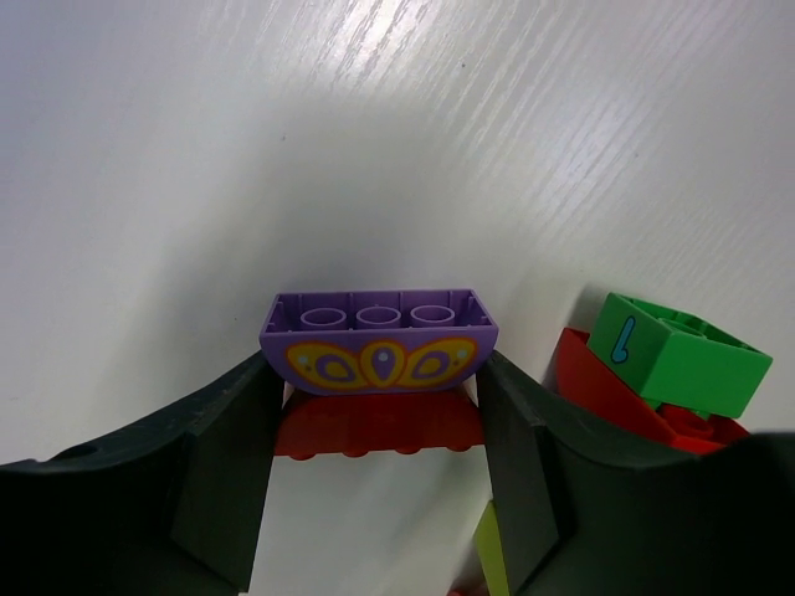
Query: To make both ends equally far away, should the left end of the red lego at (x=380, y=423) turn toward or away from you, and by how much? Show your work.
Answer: Ends: left (x=275, y=427); right (x=482, y=420)
Axis, right to left (right, down, forward): (-1.00, 0.02, -0.07)
Result: turn it away from me by 2 deg
